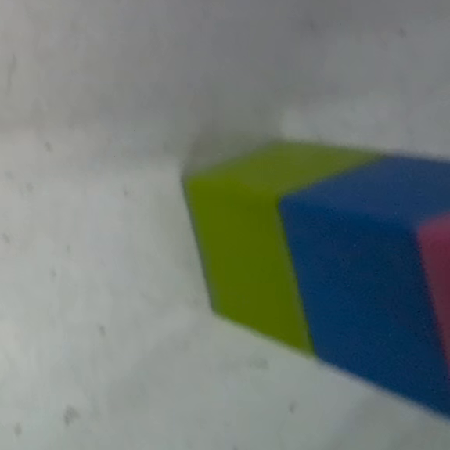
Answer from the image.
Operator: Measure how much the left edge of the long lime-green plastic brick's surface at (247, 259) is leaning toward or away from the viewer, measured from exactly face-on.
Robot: 37° away
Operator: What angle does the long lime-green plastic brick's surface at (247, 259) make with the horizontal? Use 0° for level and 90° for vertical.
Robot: 87°
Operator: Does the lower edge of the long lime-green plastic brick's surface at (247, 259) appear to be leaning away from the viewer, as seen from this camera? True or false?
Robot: true
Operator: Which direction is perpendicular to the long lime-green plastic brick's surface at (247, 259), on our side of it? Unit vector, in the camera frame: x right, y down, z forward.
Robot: [-0.57, 0.36, -0.74]
